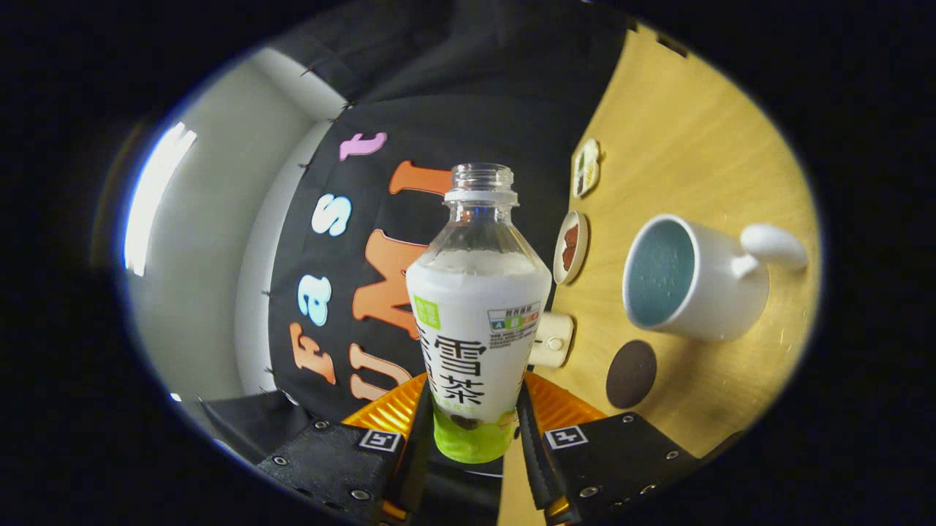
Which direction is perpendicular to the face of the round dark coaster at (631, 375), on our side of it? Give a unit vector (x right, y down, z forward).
x=-0.98, y=-0.15, z=0.09
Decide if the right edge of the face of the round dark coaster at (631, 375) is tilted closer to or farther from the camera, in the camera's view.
closer
